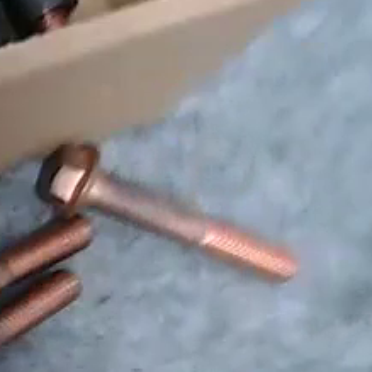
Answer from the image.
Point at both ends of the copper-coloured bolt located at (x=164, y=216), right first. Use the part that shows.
(x=297, y=271) and (x=42, y=166)
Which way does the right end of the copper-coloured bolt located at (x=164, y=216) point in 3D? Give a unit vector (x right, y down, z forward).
[0.83, 0.40, 0.38]
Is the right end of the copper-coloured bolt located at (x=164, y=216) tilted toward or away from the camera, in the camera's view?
Away from the camera
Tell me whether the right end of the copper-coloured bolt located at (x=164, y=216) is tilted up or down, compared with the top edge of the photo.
Down
